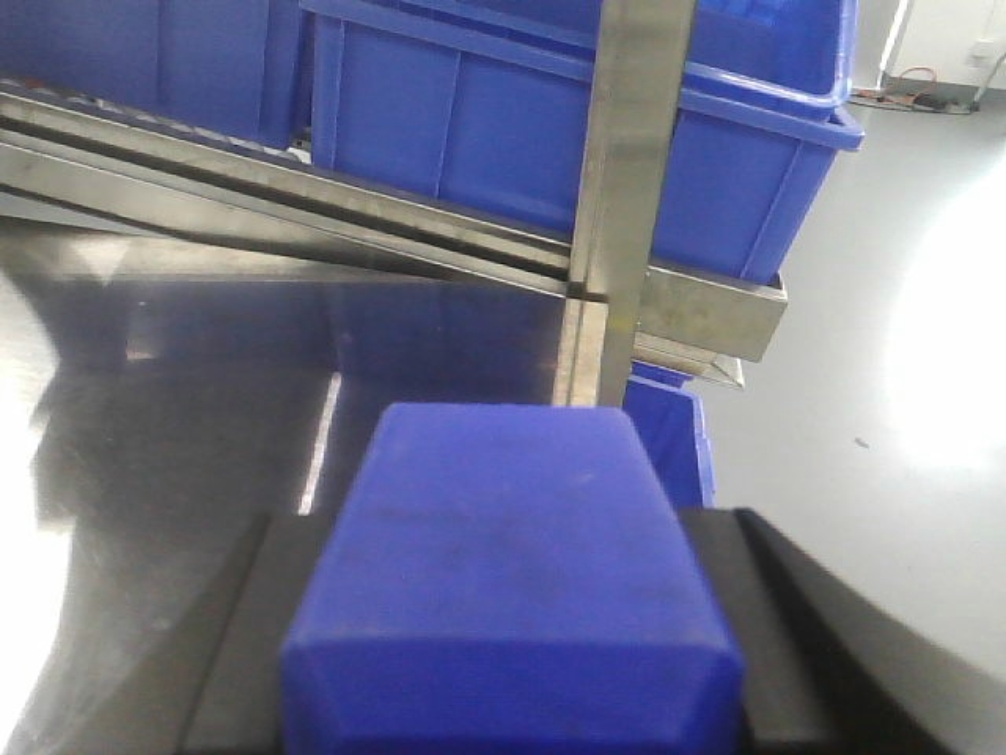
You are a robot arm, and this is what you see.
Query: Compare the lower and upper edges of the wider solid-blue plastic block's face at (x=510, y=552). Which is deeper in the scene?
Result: the upper edge
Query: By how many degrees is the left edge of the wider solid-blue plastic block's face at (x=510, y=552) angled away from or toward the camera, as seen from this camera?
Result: 0°
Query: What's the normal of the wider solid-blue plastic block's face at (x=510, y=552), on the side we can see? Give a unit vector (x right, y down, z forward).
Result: x=-0.01, y=-0.92, z=-0.39
